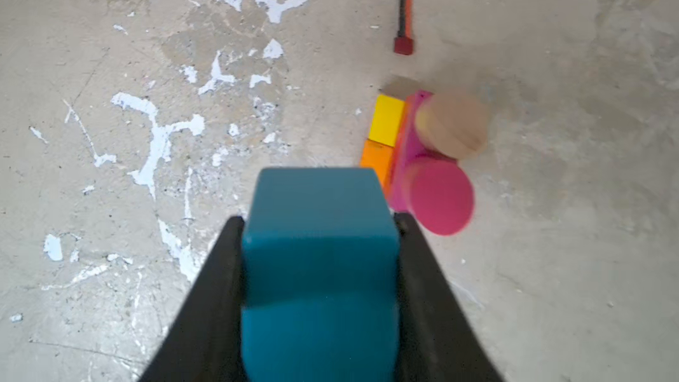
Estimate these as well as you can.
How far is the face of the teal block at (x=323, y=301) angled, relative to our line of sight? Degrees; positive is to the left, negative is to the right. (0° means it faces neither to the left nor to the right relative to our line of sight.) -3
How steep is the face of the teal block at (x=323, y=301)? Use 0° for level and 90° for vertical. 16°
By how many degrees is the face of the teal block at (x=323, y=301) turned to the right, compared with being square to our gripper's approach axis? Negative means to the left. 1
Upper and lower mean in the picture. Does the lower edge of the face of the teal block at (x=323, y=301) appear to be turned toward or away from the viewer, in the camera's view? away from the viewer
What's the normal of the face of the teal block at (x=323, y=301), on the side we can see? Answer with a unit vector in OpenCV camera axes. [0.09, 0.35, -0.93]
